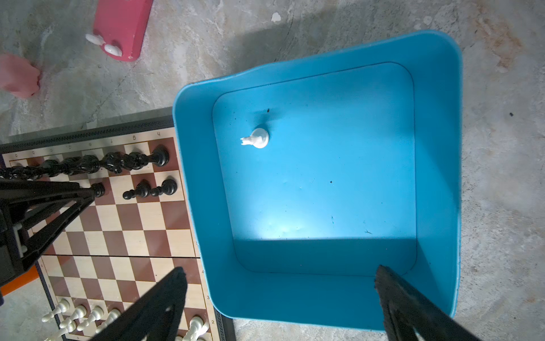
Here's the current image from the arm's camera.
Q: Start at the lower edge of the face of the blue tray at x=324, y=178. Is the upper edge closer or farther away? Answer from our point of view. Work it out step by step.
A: Normal (right, down, forward): (-0.24, 0.19, -0.95)
Result: closer
